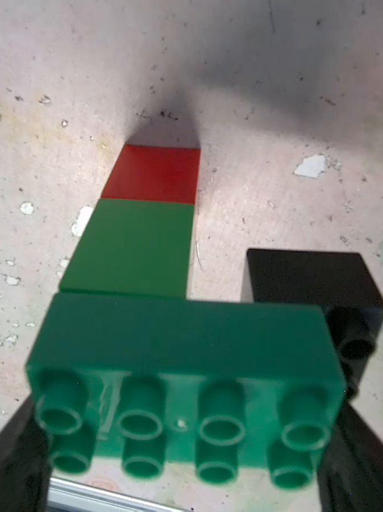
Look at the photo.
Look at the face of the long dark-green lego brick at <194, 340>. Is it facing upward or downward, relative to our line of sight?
up
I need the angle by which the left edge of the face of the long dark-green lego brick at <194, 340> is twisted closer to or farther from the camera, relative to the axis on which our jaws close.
0°
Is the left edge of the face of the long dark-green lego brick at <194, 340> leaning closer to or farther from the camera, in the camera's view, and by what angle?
2° closer
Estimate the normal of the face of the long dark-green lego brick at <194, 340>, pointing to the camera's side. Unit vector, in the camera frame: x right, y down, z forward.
x=0.02, y=-0.70, z=-0.71
